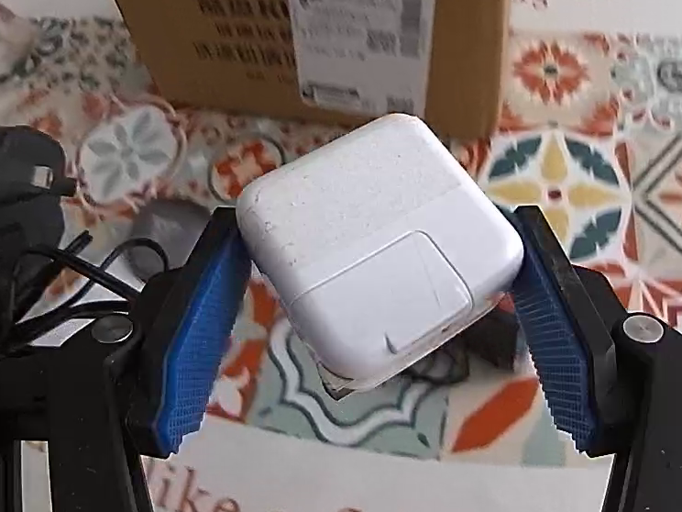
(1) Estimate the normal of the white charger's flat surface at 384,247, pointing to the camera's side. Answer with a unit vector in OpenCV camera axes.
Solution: [-0.02, -0.34, -0.94]
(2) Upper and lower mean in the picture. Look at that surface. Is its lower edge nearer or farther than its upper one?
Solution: Nearer.
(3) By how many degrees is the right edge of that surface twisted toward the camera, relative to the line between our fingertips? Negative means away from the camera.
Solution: -2
